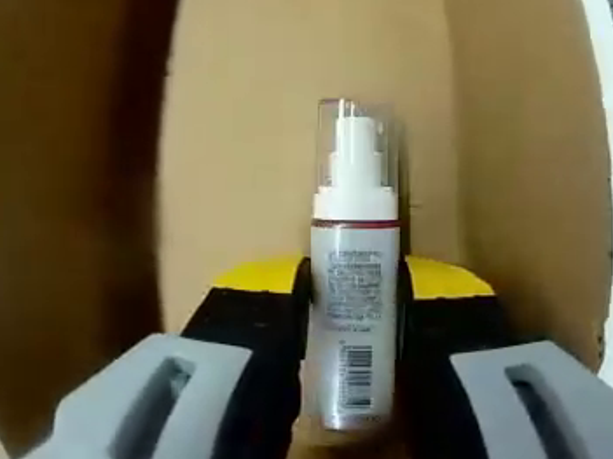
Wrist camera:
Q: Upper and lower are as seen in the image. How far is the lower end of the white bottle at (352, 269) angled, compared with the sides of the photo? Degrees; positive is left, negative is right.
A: 2
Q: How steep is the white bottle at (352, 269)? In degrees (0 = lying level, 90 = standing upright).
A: 13°.
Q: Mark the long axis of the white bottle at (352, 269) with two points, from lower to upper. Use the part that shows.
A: (346, 433) and (359, 100)
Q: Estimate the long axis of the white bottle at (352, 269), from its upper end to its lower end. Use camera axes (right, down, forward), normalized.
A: [-0.07, 0.99, -0.11]
